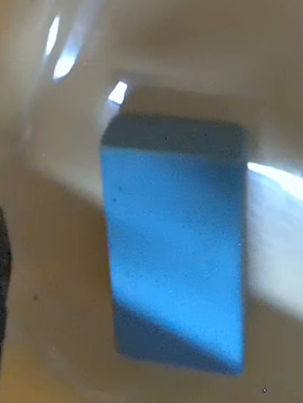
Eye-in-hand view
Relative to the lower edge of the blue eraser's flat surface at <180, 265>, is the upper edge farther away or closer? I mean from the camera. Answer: closer
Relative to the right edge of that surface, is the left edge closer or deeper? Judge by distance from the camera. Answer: deeper
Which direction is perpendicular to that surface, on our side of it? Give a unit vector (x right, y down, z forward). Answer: (-0.21, 0.63, -0.75)
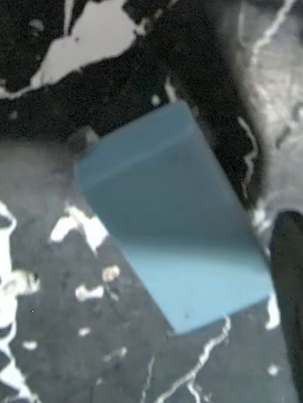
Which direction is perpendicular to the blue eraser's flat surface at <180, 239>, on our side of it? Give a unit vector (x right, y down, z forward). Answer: (0.11, 0.70, -0.71)
